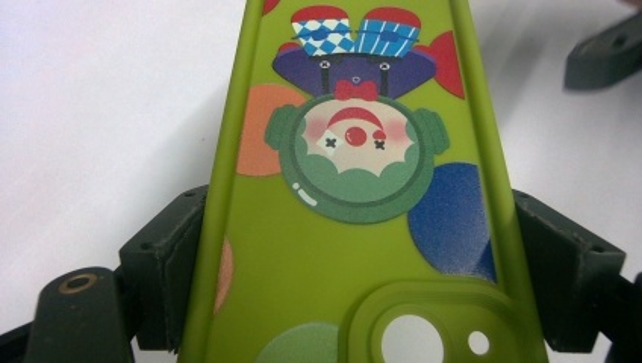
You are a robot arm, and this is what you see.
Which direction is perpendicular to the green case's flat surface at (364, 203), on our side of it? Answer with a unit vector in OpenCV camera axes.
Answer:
x=-0.03, y=-0.37, z=-0.93
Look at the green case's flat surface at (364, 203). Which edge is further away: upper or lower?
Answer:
upper
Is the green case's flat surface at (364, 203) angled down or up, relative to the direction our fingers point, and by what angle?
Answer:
up by 39°
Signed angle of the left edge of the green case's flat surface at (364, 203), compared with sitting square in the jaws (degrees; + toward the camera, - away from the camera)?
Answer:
-2
